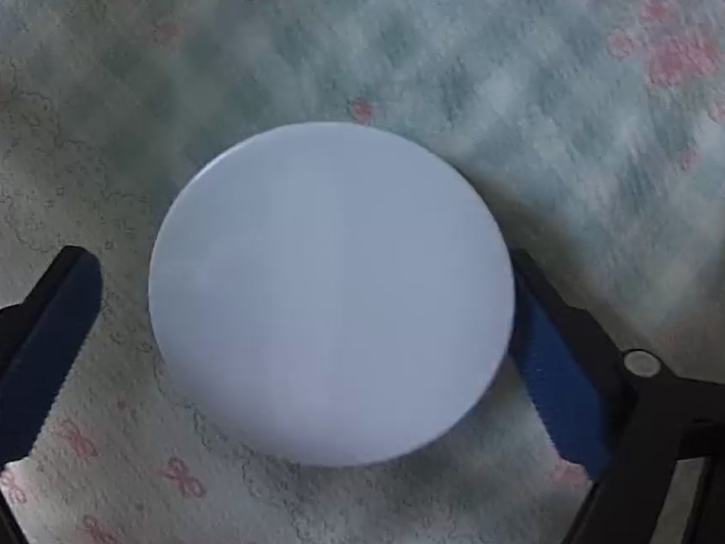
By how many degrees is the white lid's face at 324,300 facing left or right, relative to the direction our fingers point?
Left by 12°
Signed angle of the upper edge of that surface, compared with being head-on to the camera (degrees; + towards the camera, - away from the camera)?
17
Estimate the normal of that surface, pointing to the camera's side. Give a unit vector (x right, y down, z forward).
x=-0.06, y=0.25, z=-0.97
